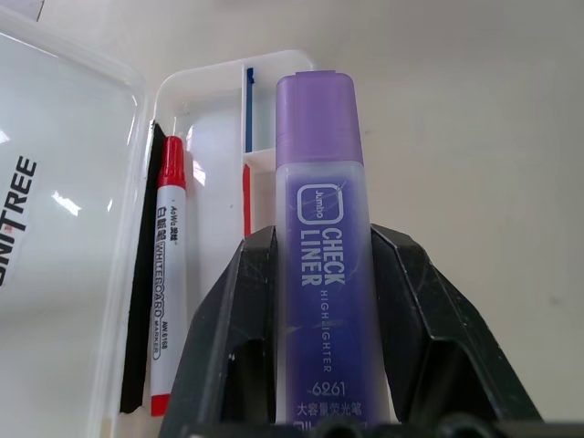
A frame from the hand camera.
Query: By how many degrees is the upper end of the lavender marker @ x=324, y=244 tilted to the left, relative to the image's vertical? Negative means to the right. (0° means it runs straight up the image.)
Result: 3
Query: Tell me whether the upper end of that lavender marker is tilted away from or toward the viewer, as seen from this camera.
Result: away from the viewer
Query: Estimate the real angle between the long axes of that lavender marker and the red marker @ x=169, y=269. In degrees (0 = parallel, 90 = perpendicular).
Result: 5 degrees
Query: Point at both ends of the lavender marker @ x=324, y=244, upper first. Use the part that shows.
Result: x=314, y=71 and x=333, y=429
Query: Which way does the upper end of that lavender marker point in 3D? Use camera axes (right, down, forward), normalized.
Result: (-0.01, -0.92, 0.40)
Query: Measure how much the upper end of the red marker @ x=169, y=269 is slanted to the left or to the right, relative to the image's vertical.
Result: 2 degrees to the right
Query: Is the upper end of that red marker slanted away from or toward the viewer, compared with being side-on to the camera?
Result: away from the viewer
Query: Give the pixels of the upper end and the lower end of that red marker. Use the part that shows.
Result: x=173, y=136 and x=165, y=414
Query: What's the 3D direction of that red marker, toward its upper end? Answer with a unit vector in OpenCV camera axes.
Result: (-0.11, -0.90, 0.41)
